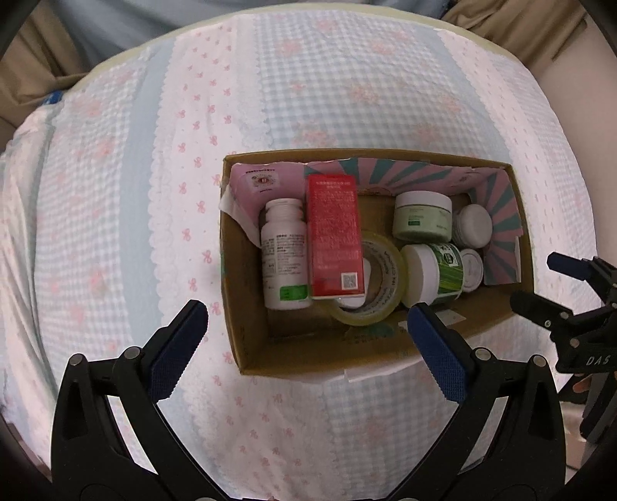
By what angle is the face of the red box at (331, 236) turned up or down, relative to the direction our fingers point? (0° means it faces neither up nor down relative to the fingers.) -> 28 degrees up.
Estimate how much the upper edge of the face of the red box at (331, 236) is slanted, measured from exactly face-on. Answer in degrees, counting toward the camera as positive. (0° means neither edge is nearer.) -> -13
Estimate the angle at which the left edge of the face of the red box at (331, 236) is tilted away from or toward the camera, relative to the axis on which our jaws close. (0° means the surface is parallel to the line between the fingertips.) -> 3 degrees toward the camera.
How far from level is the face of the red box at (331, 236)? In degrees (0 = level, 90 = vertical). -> 4 degrees.
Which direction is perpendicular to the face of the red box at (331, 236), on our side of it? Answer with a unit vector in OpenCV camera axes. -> (0.06, -0.17, -0.98)
